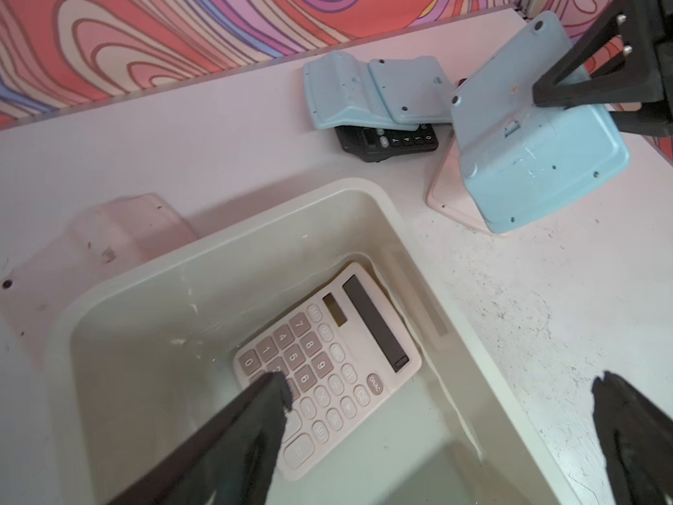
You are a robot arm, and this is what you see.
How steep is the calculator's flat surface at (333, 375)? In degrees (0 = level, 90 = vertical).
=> 6°
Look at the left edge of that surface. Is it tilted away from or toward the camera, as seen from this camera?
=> away from the camera
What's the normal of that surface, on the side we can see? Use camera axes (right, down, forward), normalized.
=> (-0.20, -0.37, -0.91)
